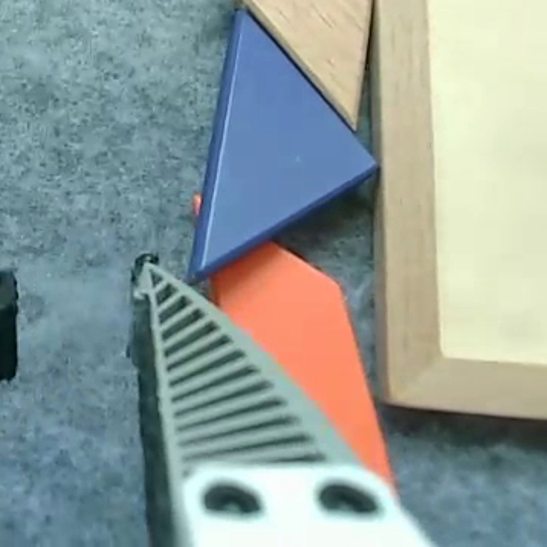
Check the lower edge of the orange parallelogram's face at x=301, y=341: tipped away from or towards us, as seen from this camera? towards
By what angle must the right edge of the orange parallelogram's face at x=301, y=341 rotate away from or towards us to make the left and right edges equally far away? turn it 10 deg towards us
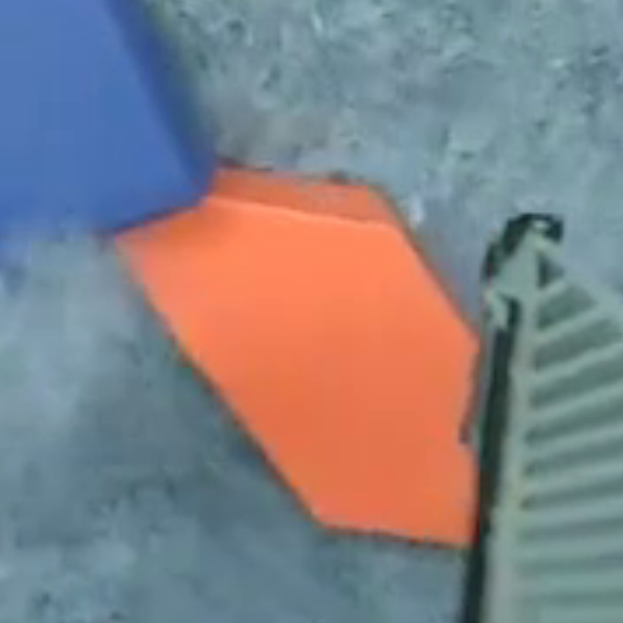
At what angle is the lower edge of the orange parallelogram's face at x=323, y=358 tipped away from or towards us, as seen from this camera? 30 deg away
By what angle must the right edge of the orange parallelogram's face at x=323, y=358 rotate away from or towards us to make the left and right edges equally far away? turn it 10 deg towards us
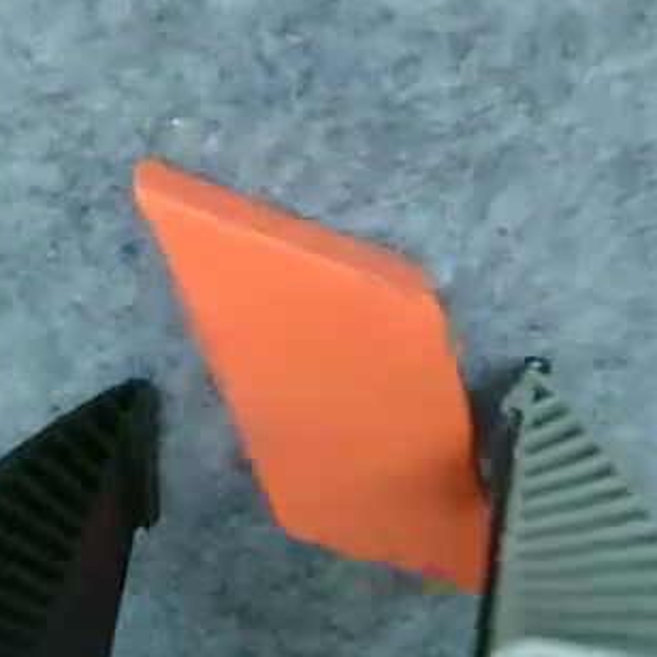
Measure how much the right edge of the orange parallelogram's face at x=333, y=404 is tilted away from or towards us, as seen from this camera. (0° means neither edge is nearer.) 6 deg away
